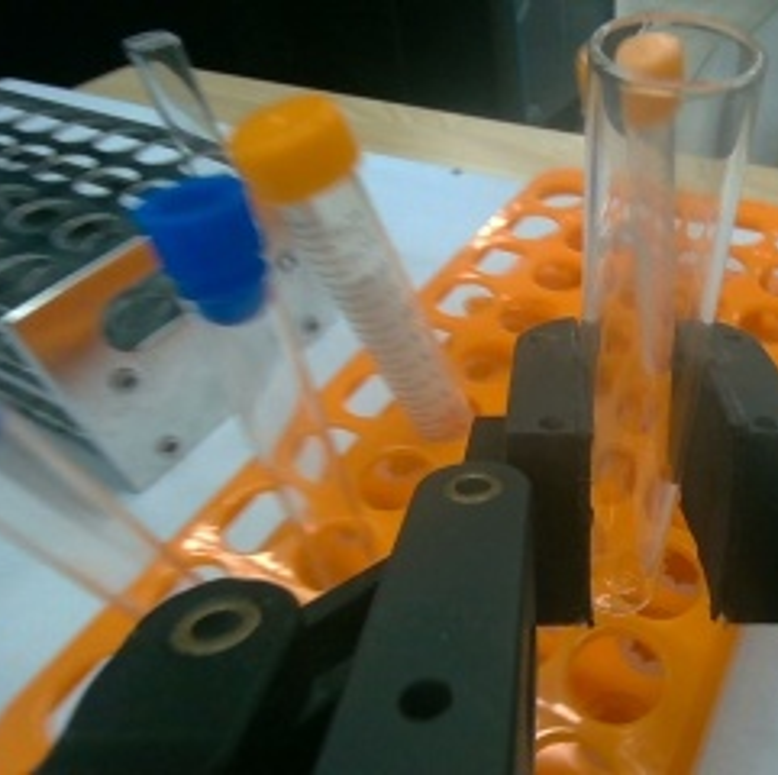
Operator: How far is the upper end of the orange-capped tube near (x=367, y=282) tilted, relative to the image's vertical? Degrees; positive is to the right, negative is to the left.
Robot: -29
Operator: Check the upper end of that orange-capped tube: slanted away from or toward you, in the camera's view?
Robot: toward me
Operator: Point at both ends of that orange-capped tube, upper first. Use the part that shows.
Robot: (x=269, y=105) and (x=453, y=439)
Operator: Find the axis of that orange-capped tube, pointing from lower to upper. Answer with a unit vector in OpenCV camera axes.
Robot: x=-0.37, y=-0.63, z=-0.68
